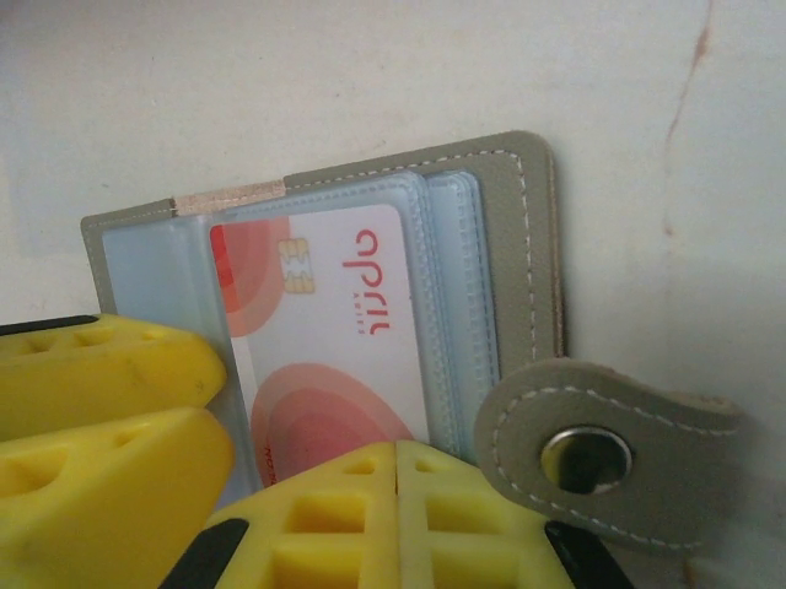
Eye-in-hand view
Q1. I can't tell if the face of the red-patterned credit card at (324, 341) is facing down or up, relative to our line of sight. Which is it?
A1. down

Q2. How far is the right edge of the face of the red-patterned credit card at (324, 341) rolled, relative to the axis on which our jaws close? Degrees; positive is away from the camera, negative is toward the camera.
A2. -34

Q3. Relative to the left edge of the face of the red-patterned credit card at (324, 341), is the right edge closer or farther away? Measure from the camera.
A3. closer

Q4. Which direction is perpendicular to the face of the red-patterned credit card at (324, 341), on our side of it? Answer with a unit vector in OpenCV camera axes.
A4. [-0.56, 0.22, -0.80]

